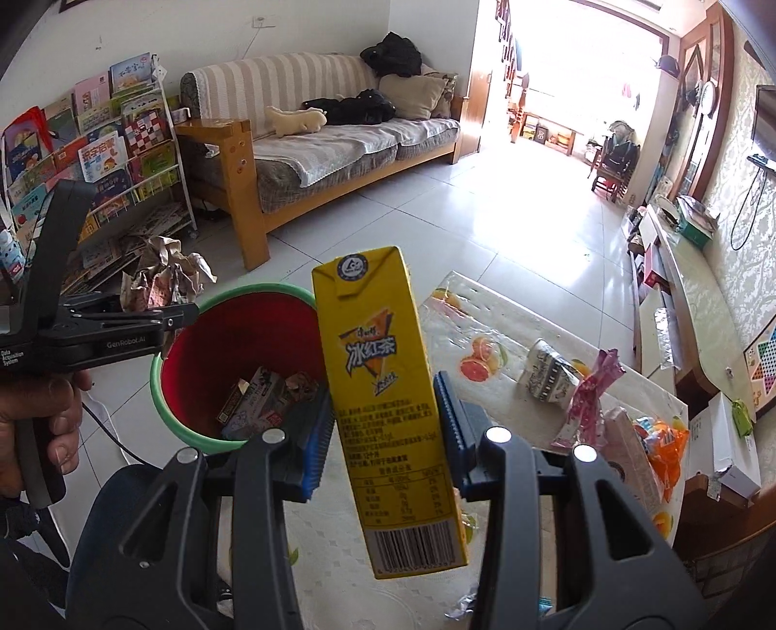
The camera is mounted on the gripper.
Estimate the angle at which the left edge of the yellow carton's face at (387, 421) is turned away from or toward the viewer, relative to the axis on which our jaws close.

away by 9 degrees

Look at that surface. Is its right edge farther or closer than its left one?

closer

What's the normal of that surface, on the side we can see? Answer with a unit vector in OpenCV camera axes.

[-0.14, -0.28, -0.95]

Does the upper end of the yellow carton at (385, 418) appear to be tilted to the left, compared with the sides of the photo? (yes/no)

yes

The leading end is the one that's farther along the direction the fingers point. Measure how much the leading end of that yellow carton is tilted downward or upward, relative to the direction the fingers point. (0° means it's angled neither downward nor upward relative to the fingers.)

up by 55 degrees

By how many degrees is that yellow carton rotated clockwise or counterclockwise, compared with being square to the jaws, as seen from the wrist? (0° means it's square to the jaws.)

CCW by 14 degrees

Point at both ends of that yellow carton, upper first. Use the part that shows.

(352, 254) and (421, 576)

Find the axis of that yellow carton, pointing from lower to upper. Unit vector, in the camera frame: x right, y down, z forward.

[-0.20, -0.93, 0.30]

